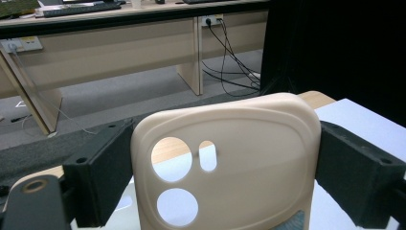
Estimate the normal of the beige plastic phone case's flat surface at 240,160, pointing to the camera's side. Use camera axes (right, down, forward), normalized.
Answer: (0.00, 0.18, -0.98)
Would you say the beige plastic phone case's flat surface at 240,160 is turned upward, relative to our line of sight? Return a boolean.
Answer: False
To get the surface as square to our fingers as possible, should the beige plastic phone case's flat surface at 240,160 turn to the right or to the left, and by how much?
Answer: 0°.
